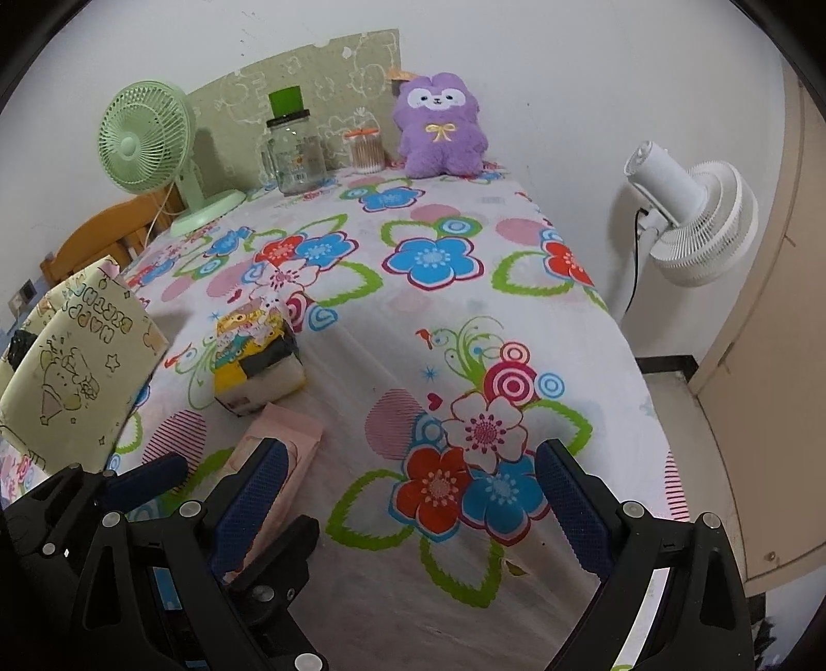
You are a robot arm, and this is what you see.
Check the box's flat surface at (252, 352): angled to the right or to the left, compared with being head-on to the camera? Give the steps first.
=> Normal (right, down, forward): (-0.11, -0.72, -0.69)
Result: left
